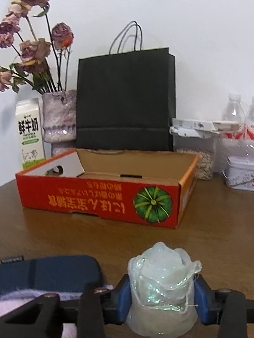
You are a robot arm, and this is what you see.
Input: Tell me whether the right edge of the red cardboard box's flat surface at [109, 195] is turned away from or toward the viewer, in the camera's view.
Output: toward the viewer
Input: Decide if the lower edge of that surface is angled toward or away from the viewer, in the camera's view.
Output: away from the viewer
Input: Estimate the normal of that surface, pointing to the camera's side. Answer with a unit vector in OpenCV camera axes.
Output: [-0.38, 0.30, -0.87]
